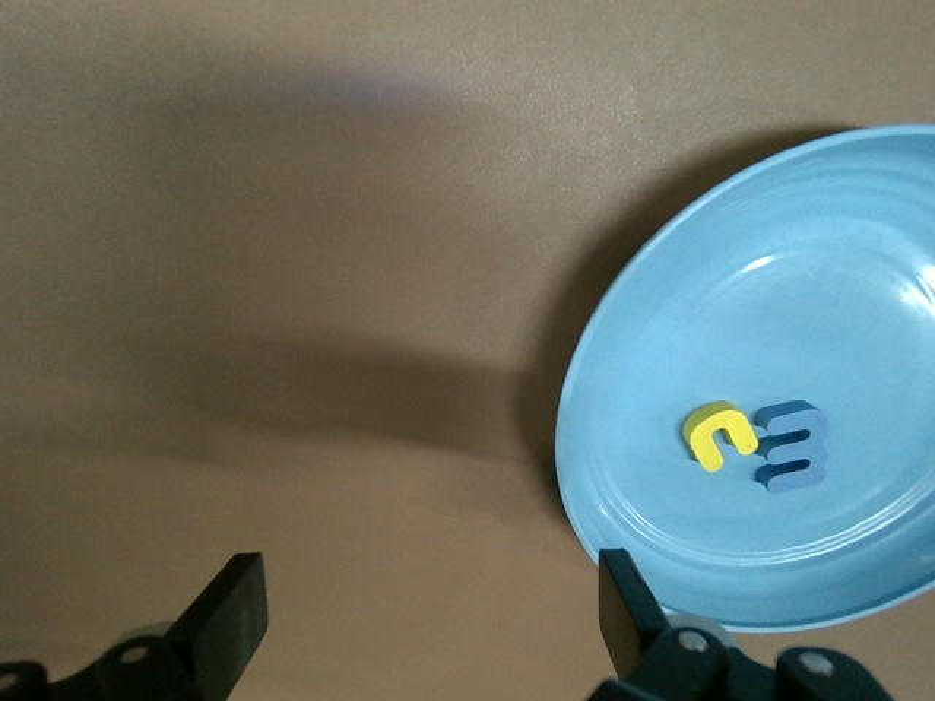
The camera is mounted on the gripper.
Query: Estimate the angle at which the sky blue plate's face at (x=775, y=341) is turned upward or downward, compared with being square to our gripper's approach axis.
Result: Downward by 15 degrees.
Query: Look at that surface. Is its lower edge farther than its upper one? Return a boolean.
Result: True
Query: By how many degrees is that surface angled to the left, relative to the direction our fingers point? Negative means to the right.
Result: -3
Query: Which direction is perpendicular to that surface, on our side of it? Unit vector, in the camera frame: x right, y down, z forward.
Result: x=0.06, y=0.36, z=-0.93
